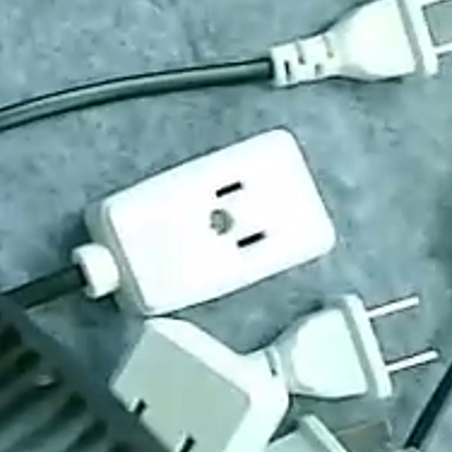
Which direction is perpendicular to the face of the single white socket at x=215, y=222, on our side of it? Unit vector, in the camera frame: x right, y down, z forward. (0.37, -0.10, -0.92)
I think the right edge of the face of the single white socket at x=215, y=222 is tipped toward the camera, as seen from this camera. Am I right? nope
